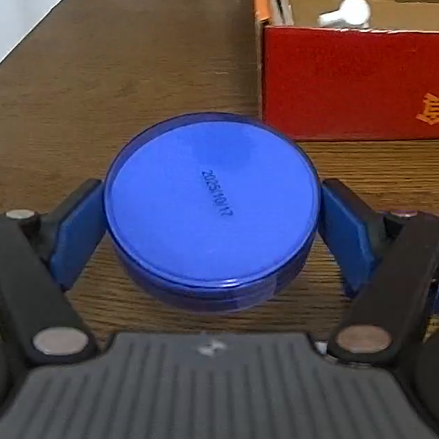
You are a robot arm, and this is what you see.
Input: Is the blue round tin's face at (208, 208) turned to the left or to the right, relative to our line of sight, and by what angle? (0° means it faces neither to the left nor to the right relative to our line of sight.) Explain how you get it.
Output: Normal (right, down, forward): (-0.02, -0.55, -0.83)
Result: 2° left
